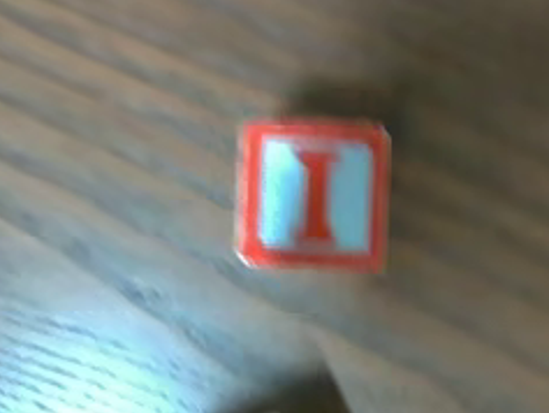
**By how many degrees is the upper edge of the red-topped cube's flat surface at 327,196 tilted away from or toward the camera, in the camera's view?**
Toward the camera by 2 degrees

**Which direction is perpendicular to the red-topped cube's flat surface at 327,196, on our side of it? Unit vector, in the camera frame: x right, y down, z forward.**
x=-0.06, y=0.05, z=-1.00

